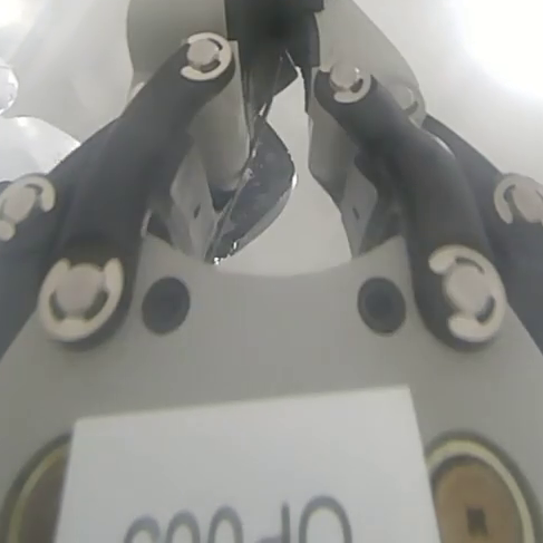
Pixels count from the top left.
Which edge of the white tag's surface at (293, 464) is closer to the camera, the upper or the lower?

the lower edge

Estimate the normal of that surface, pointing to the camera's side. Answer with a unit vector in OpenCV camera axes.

x=-0.01, y=-0.41, z=-0.91

